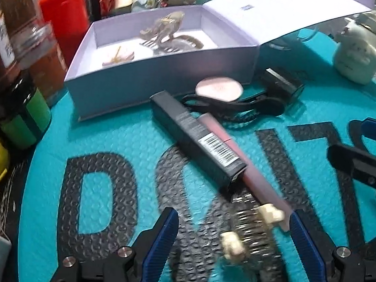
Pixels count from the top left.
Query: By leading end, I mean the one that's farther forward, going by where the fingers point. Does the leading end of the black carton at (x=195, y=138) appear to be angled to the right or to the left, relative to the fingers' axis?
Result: Left.
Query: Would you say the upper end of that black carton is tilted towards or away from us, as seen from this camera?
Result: Away.
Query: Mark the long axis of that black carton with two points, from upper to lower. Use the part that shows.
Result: (x=152, y=95) and (x=238, y=182)
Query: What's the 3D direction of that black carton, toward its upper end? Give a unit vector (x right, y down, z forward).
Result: [-0.59, -0.62, 0.51]
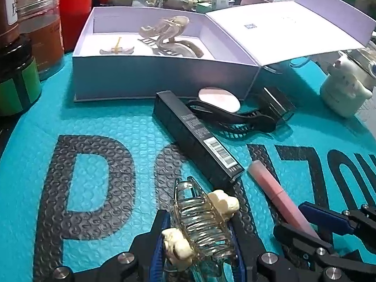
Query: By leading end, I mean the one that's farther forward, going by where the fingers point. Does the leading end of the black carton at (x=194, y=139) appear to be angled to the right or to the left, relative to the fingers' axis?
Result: Left.
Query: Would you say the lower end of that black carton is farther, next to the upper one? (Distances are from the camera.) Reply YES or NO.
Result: NO
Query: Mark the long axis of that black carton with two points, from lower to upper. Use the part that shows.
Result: (x=233, y=184) and (x=155, y=94)
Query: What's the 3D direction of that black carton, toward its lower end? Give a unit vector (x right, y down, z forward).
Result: [0.57, 0.68, -0.45]
